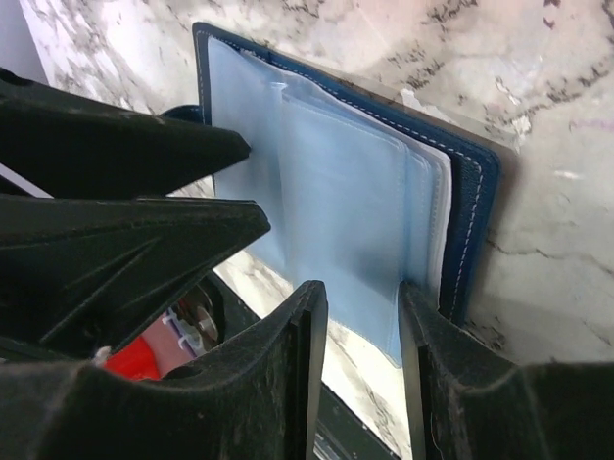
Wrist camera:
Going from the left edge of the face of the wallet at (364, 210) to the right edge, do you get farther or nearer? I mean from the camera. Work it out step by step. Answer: Normal (right, down, forward): x=-0.75, y=0.36, z=-0.55
Result: Nearer
